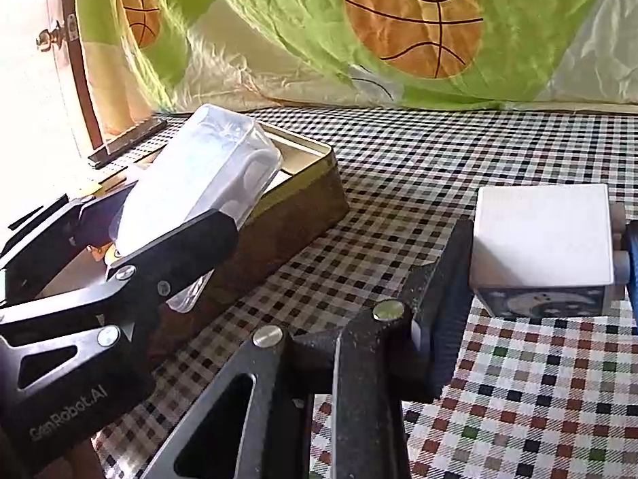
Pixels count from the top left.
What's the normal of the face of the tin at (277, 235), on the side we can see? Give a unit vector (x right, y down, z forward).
(0.64, 0.31, -0.71)
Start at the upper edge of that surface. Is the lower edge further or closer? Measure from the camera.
Further.
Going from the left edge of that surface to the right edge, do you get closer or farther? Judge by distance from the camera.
Farther.
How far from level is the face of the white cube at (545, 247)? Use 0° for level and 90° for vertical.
26 degrees.
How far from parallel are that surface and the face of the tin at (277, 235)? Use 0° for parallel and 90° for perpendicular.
85 degrees.
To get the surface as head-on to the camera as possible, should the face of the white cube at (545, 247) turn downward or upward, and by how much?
Turn it 23 degrees down.
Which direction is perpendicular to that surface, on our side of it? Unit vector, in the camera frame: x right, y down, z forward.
(-0.50, -0.42, -0.76)
